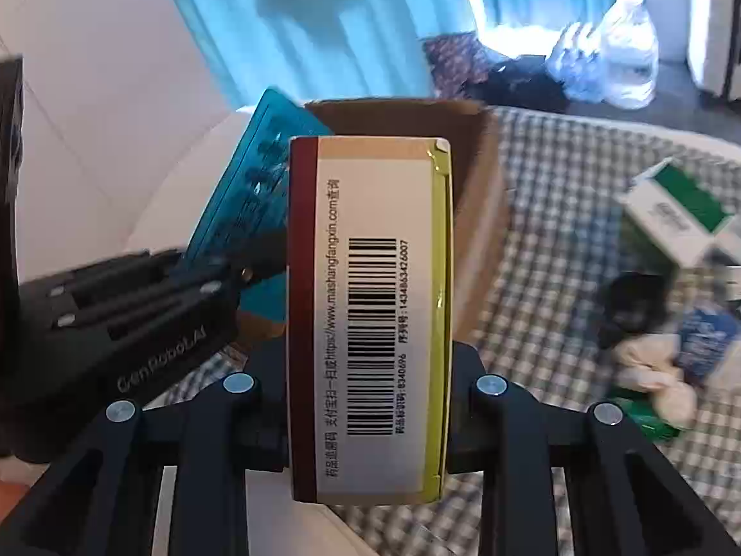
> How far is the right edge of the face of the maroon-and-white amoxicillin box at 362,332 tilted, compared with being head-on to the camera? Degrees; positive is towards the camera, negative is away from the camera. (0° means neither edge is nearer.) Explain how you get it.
Normal (right, down, forward): (0.02, 0.01, -1.00)
Result: 0
